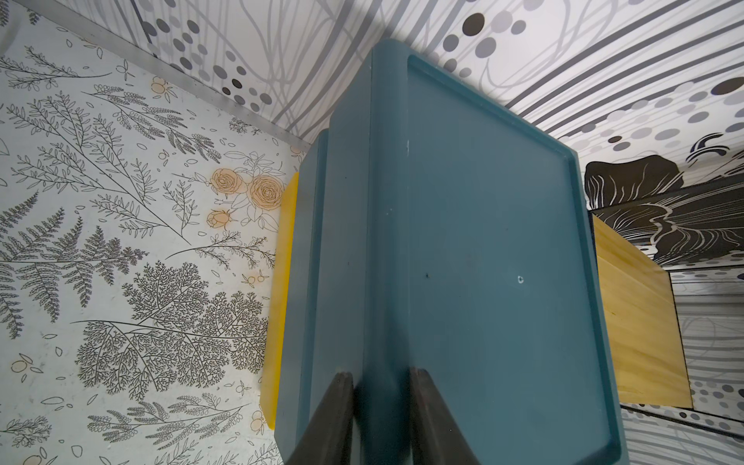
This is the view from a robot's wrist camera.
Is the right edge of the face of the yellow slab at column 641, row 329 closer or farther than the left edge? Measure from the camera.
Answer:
Farther.
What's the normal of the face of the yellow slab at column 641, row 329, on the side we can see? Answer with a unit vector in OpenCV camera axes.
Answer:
(0.51, -0.21, -0.83)
